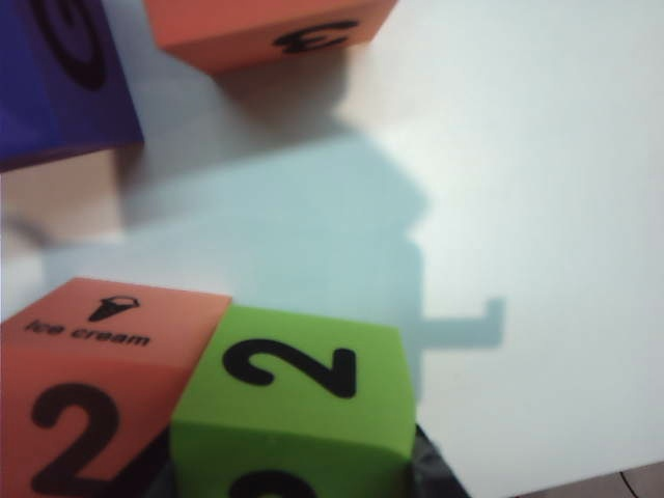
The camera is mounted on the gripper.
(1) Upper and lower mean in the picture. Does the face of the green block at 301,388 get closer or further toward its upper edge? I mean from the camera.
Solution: further
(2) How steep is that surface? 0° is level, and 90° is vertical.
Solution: 89 degrees
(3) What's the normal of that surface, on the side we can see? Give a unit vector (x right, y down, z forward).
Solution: [0.14, -0.96, -0.25]
